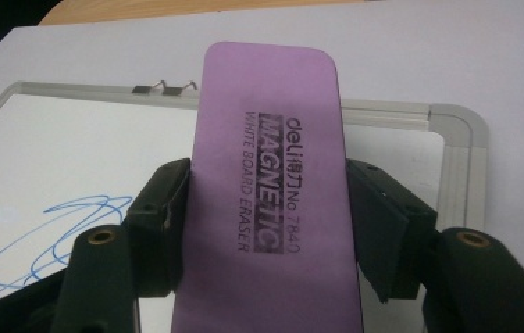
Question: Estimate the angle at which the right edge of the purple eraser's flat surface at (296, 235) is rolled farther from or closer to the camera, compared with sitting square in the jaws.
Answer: 5 deg closer.

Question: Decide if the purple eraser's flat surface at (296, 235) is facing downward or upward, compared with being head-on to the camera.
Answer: Up.

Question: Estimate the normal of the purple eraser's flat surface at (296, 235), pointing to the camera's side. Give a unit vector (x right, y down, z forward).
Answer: [0.00, -0.37, -0.93]

